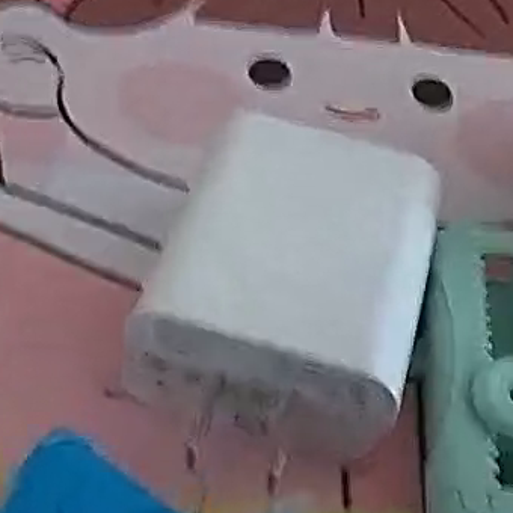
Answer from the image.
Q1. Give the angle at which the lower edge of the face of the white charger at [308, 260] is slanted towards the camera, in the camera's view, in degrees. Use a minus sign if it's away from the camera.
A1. 40

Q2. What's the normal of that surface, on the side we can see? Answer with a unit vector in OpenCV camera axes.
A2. x=0.15, y=-0.64, z=-0.76

